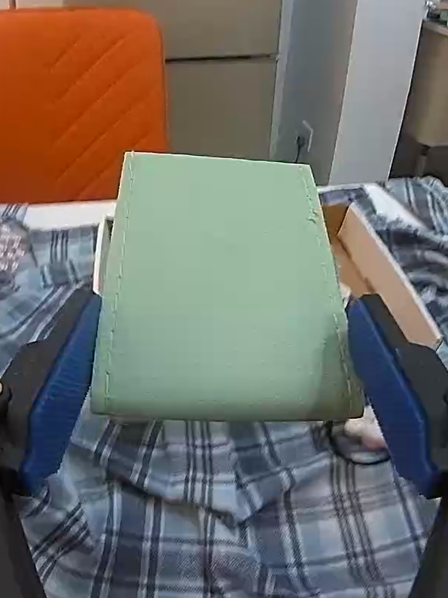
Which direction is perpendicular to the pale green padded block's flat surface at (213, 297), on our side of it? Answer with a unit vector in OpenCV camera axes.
(0.10, -0.48, -0.87)

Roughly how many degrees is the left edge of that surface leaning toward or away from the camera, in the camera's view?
6° toward

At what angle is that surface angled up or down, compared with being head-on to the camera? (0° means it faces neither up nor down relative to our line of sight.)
29° up

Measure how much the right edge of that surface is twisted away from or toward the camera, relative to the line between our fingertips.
5° away

